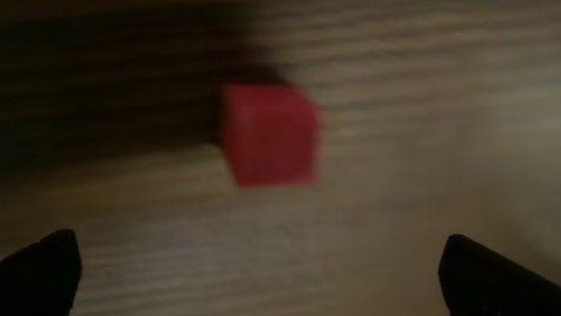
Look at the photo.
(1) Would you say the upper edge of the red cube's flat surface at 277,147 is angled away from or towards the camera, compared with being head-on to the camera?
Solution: Towards the camera
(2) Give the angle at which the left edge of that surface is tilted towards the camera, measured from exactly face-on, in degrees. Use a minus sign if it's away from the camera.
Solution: 16
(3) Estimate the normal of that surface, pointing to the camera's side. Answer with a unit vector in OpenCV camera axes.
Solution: x=0.27, y=0.39, z=-0.88
